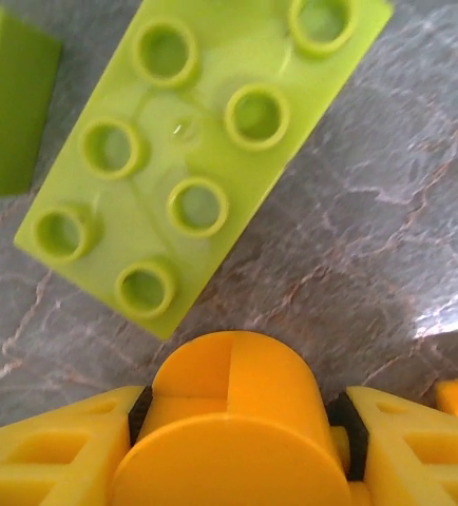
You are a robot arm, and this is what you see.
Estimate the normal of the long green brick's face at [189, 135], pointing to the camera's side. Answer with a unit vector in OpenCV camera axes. x=-0.07, y=0.24, z=-0.97
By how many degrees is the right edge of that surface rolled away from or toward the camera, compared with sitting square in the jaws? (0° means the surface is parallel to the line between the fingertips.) Toward by 2 degrees.
